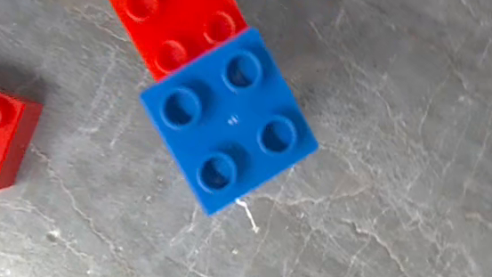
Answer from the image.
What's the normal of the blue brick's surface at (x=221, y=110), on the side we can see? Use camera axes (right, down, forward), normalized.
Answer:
x=-0.02, y=0.03, z=-1.00
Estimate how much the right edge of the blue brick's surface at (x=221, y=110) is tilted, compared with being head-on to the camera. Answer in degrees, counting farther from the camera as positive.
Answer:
-4
